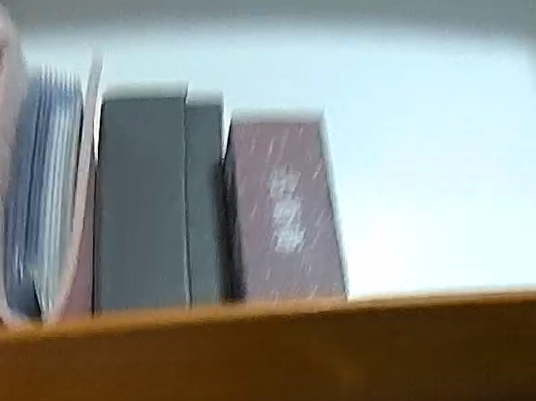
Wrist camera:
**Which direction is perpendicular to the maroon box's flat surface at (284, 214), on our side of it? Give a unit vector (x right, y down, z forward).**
[0.13, -0.51, -0.85]

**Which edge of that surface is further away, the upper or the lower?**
Upper

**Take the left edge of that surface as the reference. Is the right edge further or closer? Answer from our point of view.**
Further

